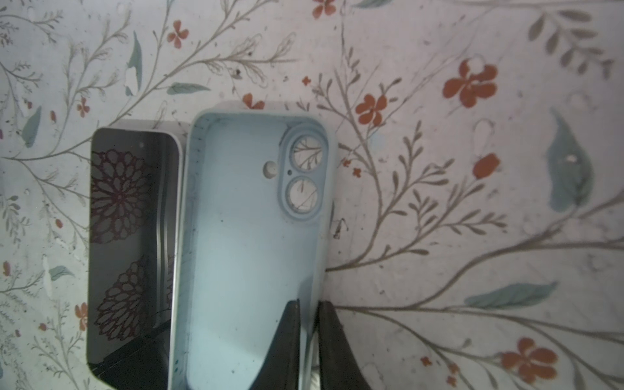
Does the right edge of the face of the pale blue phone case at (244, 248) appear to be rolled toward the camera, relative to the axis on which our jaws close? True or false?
True
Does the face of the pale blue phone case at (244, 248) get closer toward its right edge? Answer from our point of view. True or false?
True
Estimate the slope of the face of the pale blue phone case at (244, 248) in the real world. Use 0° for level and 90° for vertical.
1°
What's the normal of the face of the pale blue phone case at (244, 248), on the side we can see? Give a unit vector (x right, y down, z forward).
(-0.27, 0.03, -0.96)
